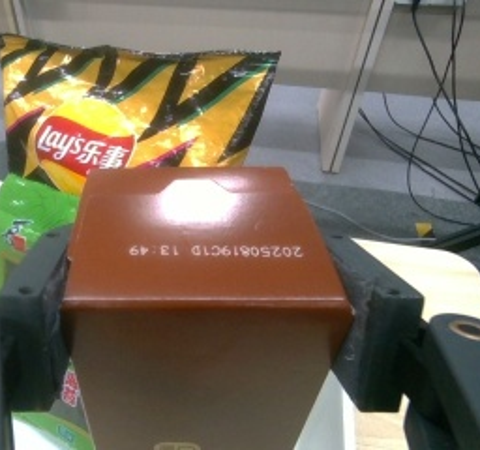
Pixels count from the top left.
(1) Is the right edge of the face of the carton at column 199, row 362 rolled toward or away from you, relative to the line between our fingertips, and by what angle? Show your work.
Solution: Normal (right, down, forward): (0.16, 0.59, -0.80)
Line between the fingertips: (0.98, 0.01, 0.21)
Result: toward me by 1 degree
